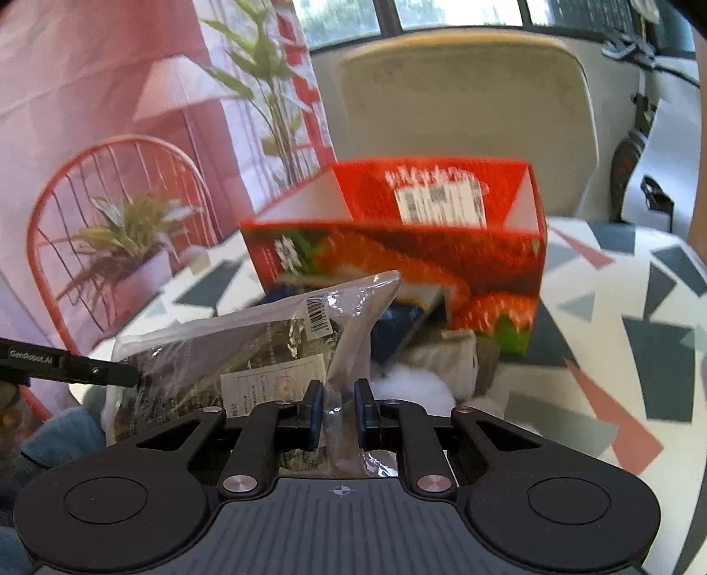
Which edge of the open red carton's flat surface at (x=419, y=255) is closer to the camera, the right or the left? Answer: Right.
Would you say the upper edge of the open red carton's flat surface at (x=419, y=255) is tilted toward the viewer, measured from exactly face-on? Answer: Yes.
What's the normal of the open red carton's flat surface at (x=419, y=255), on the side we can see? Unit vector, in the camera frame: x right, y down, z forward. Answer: [-0.42, 0.57, -0.71]
